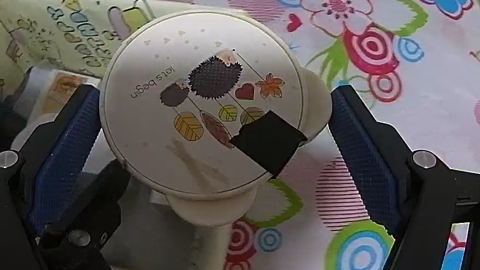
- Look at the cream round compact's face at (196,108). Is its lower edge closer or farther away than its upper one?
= Closer
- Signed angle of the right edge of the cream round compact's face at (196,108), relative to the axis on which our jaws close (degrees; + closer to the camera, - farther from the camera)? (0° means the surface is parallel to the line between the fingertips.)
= 0
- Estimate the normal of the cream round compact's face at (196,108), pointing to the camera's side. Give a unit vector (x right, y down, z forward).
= (0.06, -0.27, -0.96)
